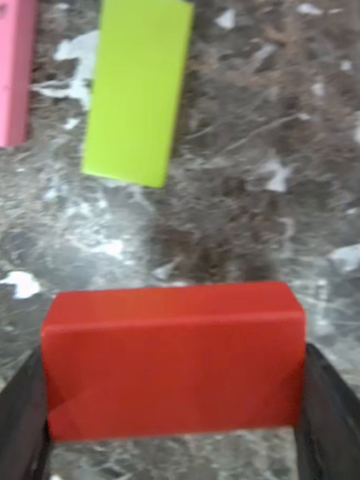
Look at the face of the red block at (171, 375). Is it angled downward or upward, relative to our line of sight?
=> down
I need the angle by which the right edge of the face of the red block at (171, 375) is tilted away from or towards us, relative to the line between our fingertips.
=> away by 2 degrees
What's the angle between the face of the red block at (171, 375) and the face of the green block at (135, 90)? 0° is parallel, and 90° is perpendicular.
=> 8 degrees
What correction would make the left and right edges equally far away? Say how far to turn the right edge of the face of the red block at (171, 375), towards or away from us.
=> turn it towards us by 2 degrees
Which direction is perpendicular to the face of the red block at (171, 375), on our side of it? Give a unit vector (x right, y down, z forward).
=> [0.05, 0.34, -0.94]
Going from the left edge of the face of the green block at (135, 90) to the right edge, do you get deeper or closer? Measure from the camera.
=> closer
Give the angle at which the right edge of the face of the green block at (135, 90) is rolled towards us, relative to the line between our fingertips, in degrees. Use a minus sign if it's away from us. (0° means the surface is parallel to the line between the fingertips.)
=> 5
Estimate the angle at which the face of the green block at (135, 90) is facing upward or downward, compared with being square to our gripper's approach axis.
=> up by 18 degrees
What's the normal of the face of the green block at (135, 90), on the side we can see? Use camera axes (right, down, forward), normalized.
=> [-0.08, 0.34, -0.94]
